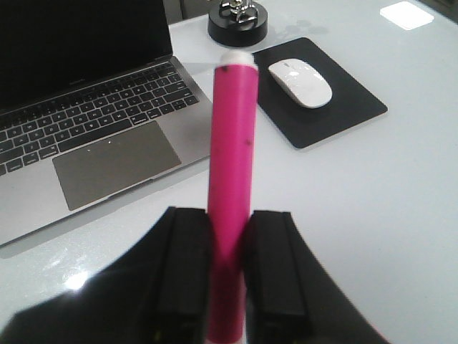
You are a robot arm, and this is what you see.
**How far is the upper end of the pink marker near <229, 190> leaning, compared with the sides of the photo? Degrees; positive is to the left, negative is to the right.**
-3

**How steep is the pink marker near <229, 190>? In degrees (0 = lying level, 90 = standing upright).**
39°

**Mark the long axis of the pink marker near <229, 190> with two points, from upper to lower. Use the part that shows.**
<236, 50> and <222, 343>

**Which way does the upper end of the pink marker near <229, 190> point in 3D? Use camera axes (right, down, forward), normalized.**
[0.05, -1.00, -0.06]

